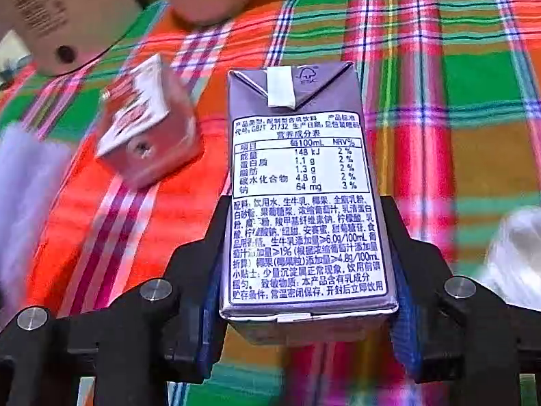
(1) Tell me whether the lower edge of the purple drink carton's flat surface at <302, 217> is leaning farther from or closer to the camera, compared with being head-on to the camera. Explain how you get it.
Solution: Normal (right, down, forward): [-0.08, -0.44, -0.90]
Result: Closer.
